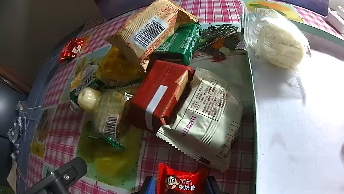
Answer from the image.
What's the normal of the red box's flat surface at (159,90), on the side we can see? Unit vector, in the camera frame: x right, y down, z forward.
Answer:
[-0.24, -0.52, -0.82]
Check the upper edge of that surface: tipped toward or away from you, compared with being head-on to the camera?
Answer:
Away.
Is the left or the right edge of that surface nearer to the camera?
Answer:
The right edge.
